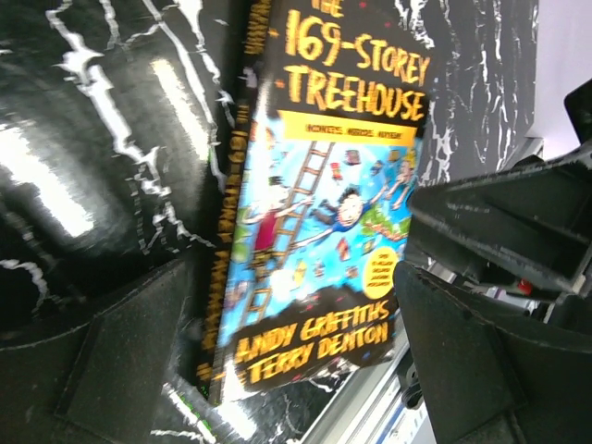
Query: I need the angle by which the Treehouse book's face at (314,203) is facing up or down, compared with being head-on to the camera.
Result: Down by 11°
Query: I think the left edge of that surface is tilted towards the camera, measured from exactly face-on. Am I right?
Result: Yes
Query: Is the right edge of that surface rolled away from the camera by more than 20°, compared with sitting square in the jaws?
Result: Yes
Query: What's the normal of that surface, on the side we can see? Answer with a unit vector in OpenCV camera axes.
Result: [0.62, 0.18, -0.76]
